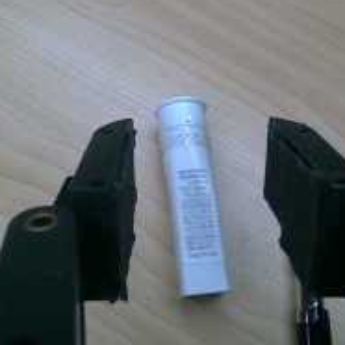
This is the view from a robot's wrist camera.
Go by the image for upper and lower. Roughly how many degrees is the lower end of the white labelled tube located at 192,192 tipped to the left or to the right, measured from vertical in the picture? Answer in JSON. {"direction": "right", "degrees": 8}
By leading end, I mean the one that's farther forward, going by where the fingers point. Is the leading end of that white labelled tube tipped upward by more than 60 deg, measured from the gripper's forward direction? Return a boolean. False
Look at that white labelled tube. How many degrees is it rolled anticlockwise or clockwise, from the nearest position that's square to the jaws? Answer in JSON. {"direction": "anticlockwise", "degrees": 8}
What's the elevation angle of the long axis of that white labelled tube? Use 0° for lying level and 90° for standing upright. 3 deg
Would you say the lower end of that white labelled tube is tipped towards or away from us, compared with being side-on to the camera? Towards
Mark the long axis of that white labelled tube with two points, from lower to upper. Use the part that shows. 206,295 and 179,97
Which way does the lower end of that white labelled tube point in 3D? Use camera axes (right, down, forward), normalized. (0.11, 0.95, -0.30)
